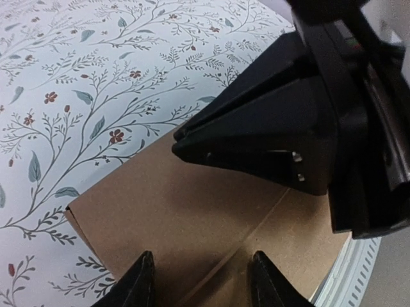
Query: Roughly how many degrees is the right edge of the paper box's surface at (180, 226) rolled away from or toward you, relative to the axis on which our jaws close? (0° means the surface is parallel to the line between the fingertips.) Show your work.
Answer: Normal (right, down, forward): x=0.06, y=-0.60, z=-0.80
Line between the fingertips: x=1.00, y=0.00, z=0.01
Result: 3 degrees away from me
